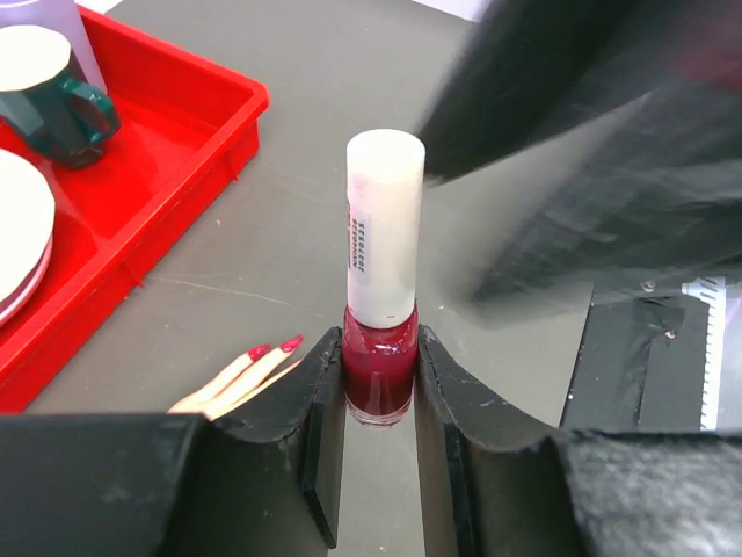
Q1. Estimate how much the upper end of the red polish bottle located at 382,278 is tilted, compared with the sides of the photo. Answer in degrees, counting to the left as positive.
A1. -2

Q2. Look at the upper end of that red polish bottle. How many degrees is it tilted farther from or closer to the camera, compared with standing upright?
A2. 22° farther from the camera

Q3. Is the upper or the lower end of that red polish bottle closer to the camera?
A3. the upper end

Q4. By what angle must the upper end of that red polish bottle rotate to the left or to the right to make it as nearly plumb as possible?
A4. turn it 8° to the right

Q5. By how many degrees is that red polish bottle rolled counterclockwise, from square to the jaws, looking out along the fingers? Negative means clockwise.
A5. -2

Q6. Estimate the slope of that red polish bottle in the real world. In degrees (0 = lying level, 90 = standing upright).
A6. 67°

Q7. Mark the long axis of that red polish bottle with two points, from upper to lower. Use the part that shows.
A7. 388,130 and 376,426

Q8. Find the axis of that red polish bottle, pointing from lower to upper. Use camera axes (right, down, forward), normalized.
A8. x=0.01, y=-0.78, z=-0.62

